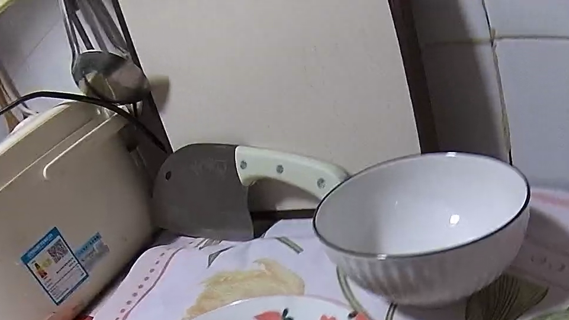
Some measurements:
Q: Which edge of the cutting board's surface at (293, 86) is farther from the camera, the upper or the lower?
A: The lower edge.
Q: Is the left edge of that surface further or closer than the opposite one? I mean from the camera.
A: Further.
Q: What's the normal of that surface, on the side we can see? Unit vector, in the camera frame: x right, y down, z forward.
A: (-0.60, 0.30, -0.75)
